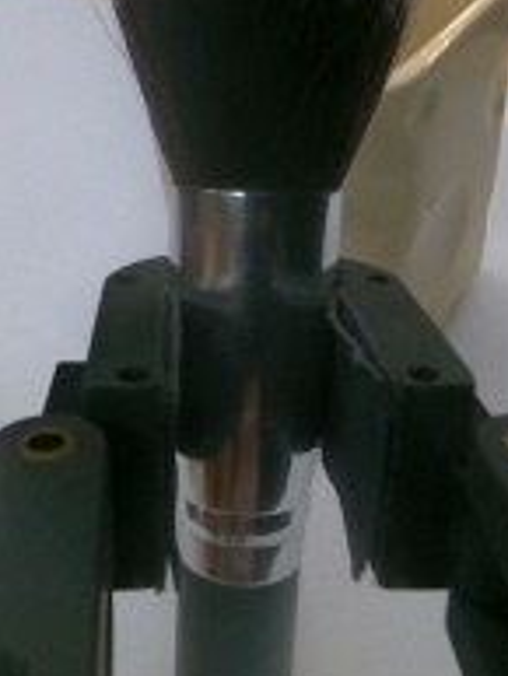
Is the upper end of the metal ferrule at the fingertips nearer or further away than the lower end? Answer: Nearer
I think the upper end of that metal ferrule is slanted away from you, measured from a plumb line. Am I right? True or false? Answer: True
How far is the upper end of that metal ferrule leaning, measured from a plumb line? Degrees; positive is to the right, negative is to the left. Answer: 10
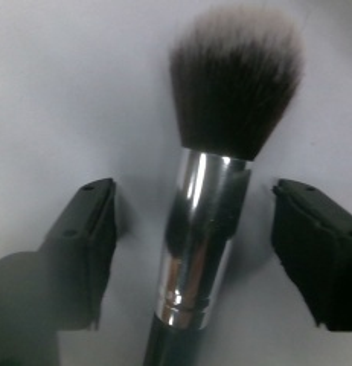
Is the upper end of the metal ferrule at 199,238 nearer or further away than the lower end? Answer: Nearer
